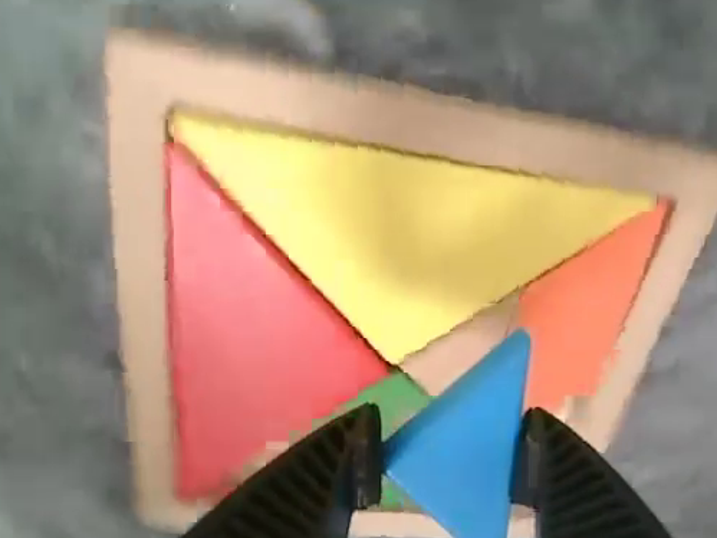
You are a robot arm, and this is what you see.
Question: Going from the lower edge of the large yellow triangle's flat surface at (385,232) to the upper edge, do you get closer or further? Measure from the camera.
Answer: closer

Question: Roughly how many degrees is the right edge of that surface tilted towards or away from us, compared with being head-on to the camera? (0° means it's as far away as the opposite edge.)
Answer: 2° towards us

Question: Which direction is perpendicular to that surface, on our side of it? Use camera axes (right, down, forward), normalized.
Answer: (-0.06, 0.50, -0.86)

